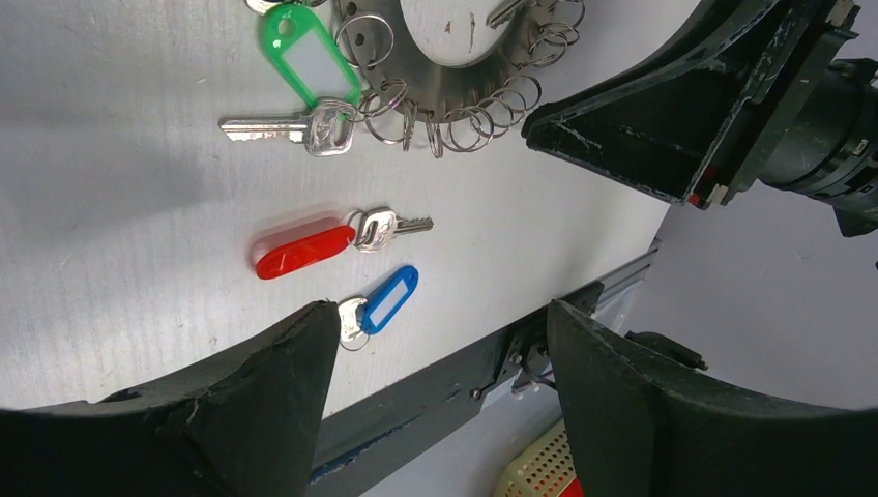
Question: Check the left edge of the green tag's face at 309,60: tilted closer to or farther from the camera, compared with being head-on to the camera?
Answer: Closer to the camera.

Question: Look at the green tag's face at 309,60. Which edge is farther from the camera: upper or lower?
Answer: The lower edge.

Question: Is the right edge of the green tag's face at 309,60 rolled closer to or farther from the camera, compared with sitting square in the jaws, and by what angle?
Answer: 43 degrees farther from the camera.

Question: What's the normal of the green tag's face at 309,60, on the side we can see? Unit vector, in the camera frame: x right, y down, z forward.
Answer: (0.67, 0.52, -0.53)

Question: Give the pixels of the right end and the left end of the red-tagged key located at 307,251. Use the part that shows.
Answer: 356,233 and 255,271

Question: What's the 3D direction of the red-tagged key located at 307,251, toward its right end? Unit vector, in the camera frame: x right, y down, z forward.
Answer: (0.75, -0.34, 0.58)

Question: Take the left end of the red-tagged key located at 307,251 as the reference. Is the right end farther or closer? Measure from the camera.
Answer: Farther.

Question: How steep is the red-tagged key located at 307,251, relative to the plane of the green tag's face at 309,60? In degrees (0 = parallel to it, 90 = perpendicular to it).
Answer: 1 degree.

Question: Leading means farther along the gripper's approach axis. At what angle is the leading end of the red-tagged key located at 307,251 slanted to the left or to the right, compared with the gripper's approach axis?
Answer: 49 degrees to the right.

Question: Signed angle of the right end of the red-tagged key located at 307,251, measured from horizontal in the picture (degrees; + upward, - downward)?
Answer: 20

